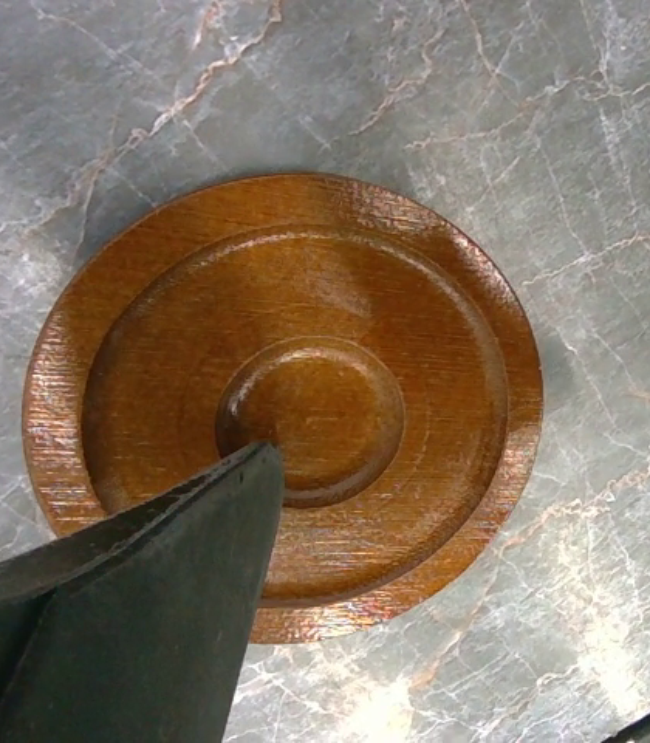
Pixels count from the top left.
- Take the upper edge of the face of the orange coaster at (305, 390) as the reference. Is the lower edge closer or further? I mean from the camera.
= further
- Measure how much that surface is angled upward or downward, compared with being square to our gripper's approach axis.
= 32 degrees up
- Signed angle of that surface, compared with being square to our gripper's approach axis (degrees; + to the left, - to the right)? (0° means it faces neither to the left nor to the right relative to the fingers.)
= -19
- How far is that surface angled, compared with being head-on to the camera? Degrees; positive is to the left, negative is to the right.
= -3
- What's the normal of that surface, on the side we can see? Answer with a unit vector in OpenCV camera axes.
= [0.08, 0.30, -0.95]
